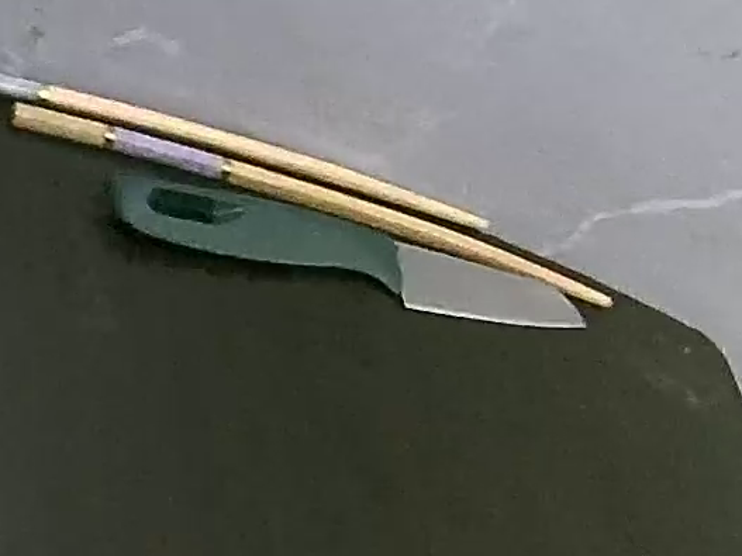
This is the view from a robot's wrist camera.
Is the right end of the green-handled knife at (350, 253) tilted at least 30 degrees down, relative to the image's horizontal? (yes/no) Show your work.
Ends: right (582, 326); left (111, 193)
Result: No
